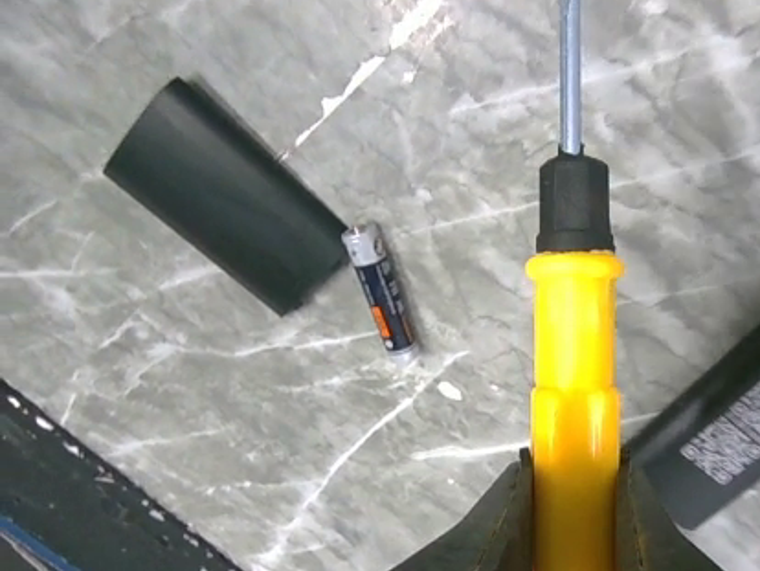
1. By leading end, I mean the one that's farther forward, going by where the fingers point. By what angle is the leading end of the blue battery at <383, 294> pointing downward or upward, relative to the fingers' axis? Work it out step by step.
Ends: upper <359, 224>; lower <405, 361>
Axis, lower to upper (right, down, forward): (-0.28, -0.92, -0.29)
Fingers: (0.21, -0.67, 0.71)
Result: 69° up
